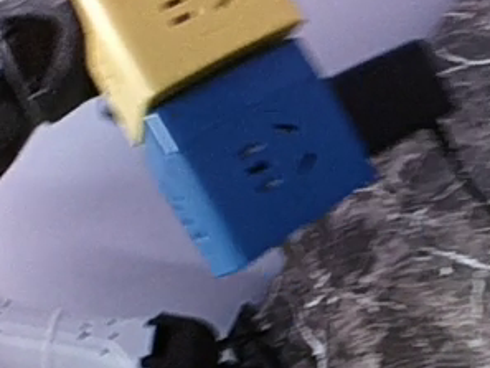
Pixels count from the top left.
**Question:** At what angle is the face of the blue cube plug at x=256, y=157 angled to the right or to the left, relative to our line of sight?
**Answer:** 14° to the right

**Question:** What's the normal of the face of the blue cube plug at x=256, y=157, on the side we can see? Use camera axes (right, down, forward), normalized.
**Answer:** (0.22, -0.05, -0.97)

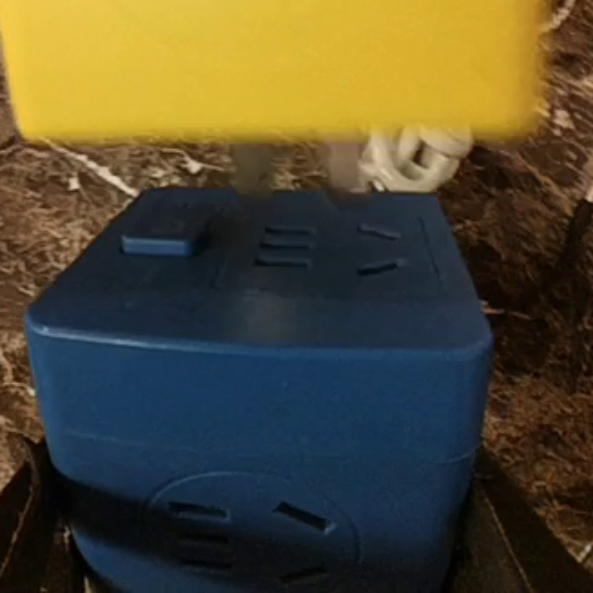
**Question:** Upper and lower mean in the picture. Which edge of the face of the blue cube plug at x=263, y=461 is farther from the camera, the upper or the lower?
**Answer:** The lower edge

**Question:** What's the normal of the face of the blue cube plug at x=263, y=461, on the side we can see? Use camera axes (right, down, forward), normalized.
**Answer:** (-0.04, 0.43, -0.90)

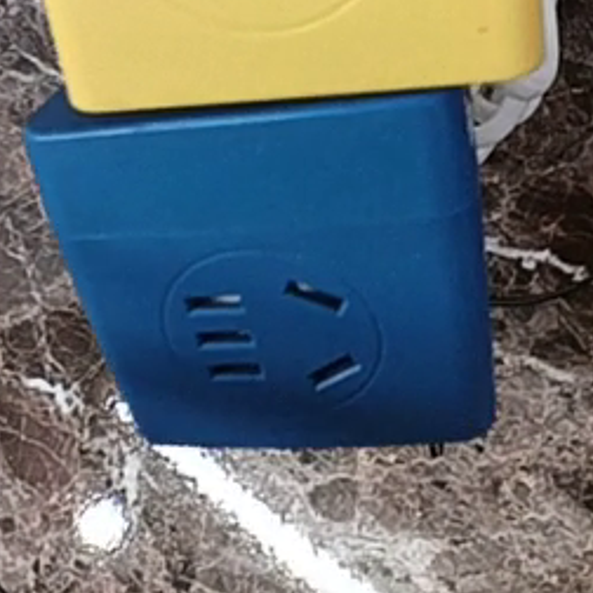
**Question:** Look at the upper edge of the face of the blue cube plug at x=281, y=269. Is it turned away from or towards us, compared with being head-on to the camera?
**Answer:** Towards us

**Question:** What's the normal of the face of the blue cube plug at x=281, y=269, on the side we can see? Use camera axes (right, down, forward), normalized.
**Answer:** (-0.14, 0.62, -0.77)

